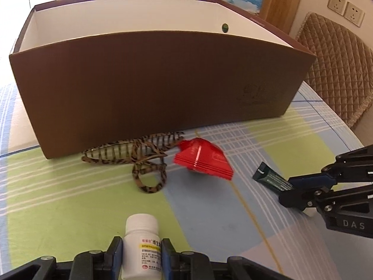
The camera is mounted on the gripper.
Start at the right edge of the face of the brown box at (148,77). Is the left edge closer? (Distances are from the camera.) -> Yes
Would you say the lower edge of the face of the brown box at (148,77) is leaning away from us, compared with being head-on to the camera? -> Yes
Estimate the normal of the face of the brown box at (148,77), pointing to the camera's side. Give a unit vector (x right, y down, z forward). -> [0.42, 0.72, -0.55]
